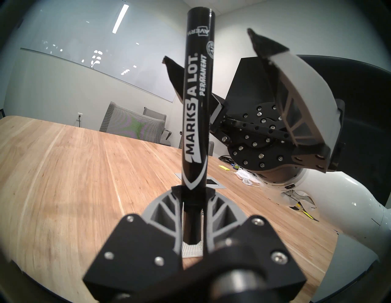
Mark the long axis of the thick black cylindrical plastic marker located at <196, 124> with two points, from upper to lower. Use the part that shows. <200, 7> and <192, 229>
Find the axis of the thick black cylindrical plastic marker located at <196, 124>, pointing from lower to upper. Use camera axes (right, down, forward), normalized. (0.04, -0.98, -0.22)
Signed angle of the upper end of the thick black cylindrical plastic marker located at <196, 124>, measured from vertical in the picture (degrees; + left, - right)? -2
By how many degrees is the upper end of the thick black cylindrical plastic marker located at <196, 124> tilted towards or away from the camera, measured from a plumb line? 3° towards
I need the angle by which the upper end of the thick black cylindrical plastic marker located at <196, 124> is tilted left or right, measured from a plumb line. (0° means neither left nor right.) 19° left
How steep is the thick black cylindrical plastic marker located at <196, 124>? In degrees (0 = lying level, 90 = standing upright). 71°
